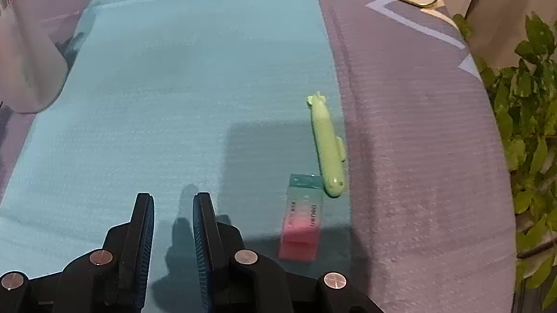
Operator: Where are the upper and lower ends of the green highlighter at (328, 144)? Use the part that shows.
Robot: (315, 92) and (338, 196)
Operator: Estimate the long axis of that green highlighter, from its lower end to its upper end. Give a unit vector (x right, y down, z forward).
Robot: x=-0.12, y=-0.90, z=0.43
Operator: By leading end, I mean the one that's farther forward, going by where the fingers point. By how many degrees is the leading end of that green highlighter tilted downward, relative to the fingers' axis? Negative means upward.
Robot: -43
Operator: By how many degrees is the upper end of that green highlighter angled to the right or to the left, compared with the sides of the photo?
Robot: To the left by 12°
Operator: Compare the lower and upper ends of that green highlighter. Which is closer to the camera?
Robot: The lower end
